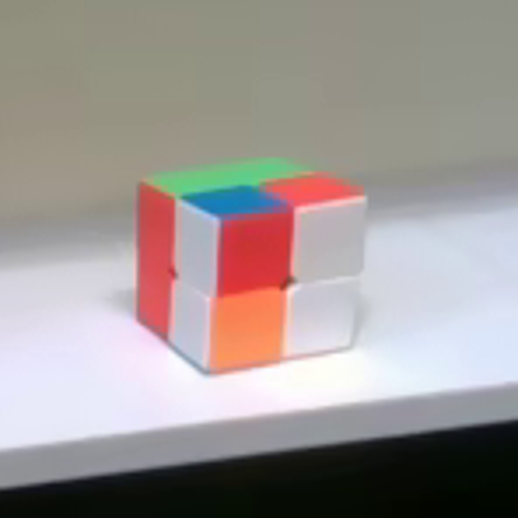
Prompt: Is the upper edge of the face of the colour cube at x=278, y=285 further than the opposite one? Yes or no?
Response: no

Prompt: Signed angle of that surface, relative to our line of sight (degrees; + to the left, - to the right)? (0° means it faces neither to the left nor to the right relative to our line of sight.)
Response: -33

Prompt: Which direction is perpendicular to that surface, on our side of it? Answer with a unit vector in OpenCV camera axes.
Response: (0.49, 0.36, -0.79)

